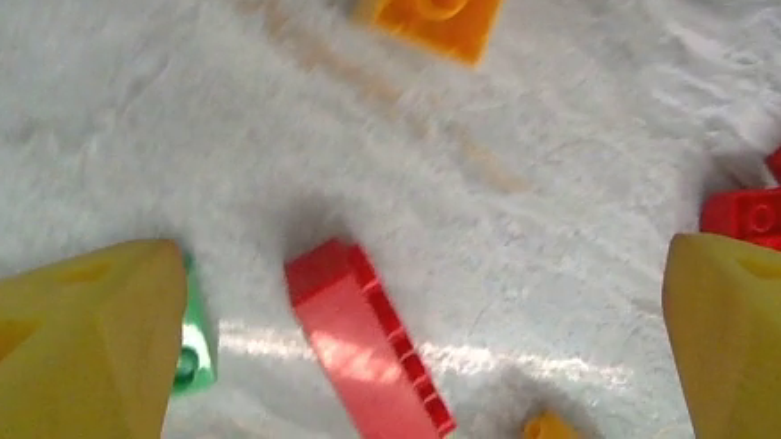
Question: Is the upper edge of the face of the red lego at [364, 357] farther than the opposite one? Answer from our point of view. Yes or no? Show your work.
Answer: Normal (right, down, forward): (0.13, 0.35, -0.93)
Result: no

